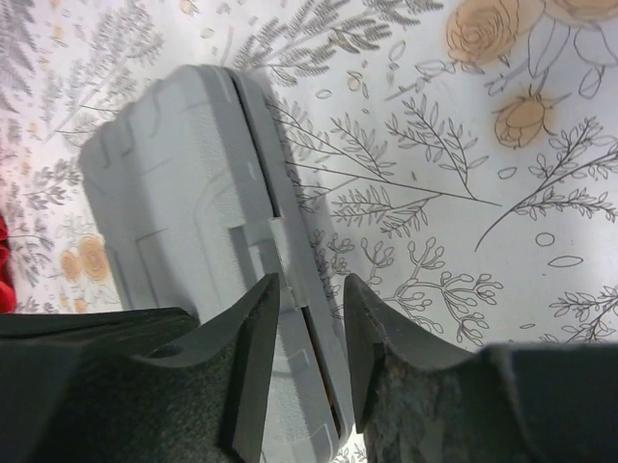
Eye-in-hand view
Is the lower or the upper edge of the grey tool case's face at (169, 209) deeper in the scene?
lower

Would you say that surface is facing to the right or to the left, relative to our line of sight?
left

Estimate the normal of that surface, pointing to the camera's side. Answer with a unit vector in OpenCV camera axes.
x=-0.55, y=0.18, z=-0.82

